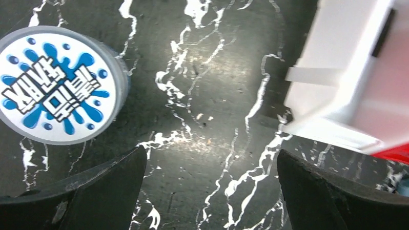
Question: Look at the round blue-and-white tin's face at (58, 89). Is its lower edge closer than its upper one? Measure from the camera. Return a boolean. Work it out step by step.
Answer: Normal (right, down, forward): [0.22, 0.23, -0.95]
Result: False

